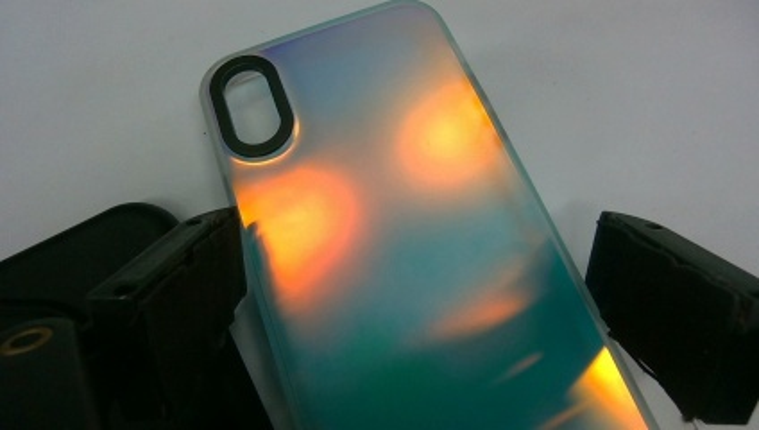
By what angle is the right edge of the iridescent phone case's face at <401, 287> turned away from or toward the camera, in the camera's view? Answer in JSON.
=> {"direction": "away", "degrees": 4}
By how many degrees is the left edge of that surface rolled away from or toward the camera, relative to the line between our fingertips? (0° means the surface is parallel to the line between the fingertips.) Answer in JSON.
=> {"direction": "toward", "degrees": 1}
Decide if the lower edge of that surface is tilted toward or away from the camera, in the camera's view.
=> toward
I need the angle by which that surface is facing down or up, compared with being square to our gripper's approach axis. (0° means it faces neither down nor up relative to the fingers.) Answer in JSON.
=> {"direction": "up", "degrees": 36}
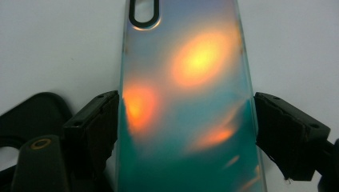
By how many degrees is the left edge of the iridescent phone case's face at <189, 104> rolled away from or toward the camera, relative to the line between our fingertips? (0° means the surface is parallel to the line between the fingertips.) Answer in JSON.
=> {"direction": "away", "degrees": 4}
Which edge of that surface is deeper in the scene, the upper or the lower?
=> upper
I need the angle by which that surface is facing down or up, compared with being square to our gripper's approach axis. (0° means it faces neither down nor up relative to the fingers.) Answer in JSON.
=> {"direction": "up", "degrees": 31}
